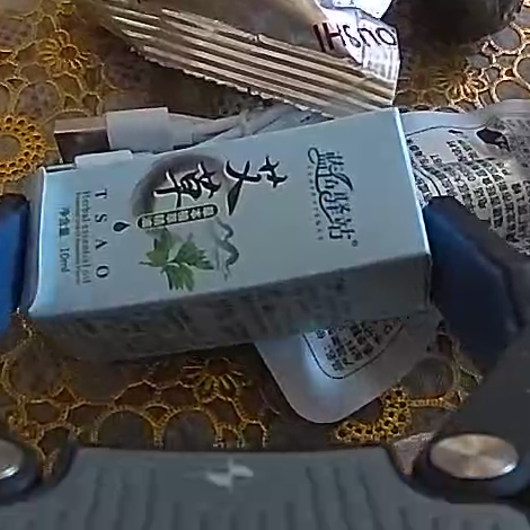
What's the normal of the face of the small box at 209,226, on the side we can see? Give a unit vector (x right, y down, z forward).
x=-0.10, y=-0.34, z=-0.93
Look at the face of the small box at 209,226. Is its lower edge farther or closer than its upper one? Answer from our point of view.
closer
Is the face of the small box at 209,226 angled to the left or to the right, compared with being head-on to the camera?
to the left
